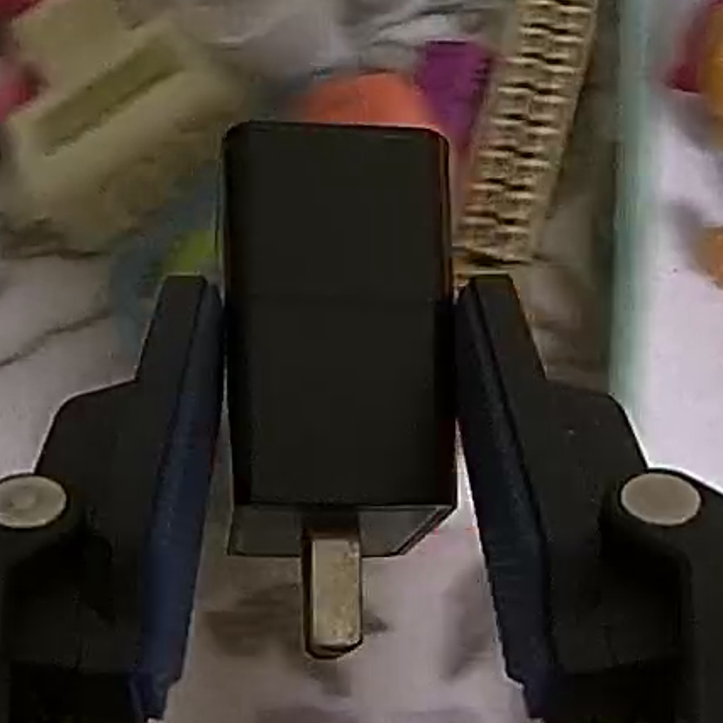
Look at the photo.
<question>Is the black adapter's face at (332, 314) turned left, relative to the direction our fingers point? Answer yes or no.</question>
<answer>no</answer>
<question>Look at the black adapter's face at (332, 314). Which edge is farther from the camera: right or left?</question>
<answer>right</answer>
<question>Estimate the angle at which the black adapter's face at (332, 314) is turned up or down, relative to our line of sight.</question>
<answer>7° up</answer>
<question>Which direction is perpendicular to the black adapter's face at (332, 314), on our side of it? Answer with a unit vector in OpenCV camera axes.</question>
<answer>(0.18, -0.07, -0.98)</answer>
